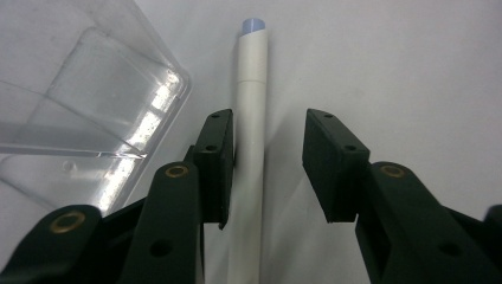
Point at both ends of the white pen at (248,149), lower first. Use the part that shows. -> (243,283) and (254,19)
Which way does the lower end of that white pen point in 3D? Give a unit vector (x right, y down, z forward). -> x=-0.04, y=1.00, z=-0.07
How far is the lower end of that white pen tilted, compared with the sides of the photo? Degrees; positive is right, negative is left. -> -2
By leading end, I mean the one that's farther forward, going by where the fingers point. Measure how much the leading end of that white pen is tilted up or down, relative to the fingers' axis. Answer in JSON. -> {"direction": "up", "degrees": 69}
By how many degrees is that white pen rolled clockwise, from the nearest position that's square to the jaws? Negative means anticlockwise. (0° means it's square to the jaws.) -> 2
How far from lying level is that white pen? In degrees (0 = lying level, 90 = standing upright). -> 1 deg
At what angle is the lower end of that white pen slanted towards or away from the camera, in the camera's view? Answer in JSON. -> {"direction": "towards", "degrees": 3}
